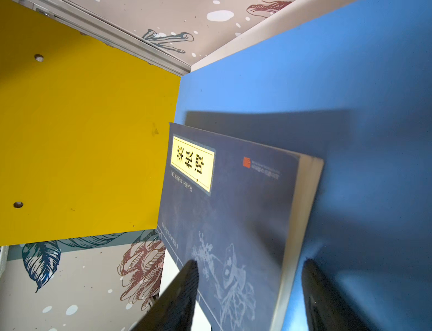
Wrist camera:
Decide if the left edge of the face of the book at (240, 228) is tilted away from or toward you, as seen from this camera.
away from me
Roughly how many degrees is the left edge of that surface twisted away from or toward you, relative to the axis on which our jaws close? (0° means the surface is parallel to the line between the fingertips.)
away from me by 48°
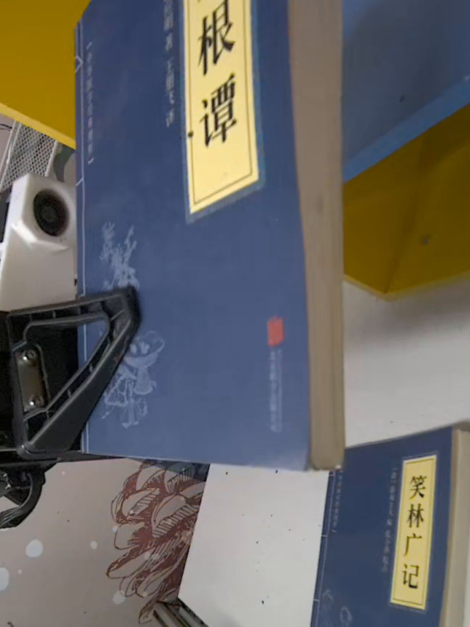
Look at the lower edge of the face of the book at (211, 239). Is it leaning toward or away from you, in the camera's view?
toward me
